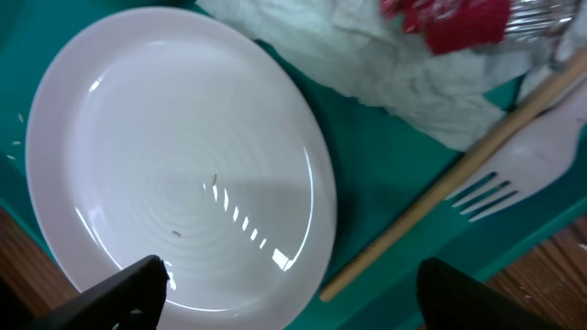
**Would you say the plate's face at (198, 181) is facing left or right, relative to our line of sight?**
left

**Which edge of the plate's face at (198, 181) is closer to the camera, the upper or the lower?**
upper

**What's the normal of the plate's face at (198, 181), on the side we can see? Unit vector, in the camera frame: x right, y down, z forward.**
x=-0.24, y=0.18, z=-0.95

